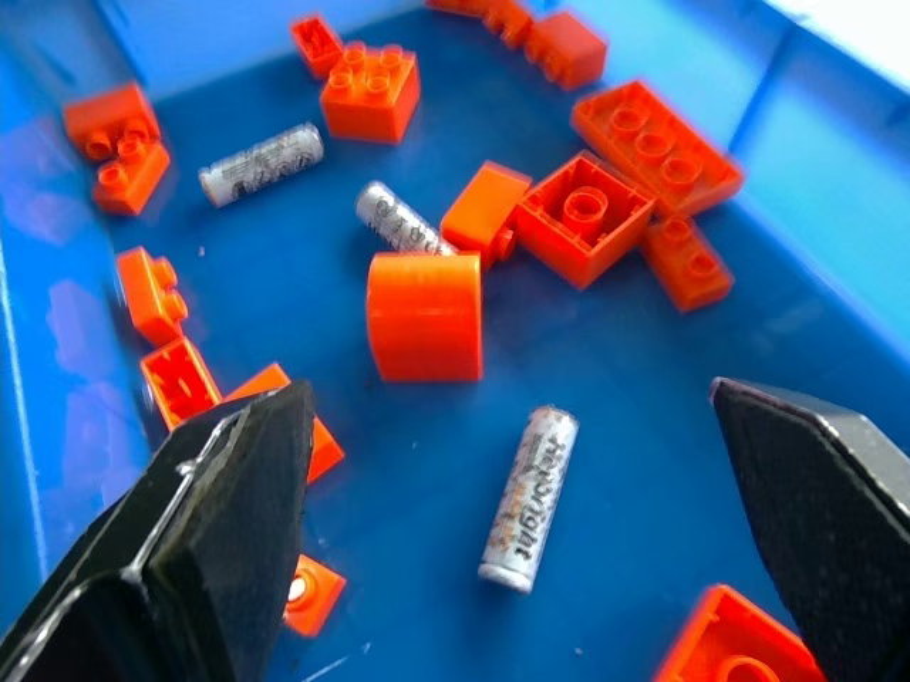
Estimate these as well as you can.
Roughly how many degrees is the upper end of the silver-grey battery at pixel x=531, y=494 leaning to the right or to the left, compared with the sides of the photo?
17 deg right

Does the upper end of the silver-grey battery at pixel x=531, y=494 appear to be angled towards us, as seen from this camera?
No

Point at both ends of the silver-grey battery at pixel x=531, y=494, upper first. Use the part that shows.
x=558, y=409 and x=502, y=585

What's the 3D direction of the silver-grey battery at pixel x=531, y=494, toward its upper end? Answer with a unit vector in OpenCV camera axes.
x=0.35, y=-0.85, z=0.40

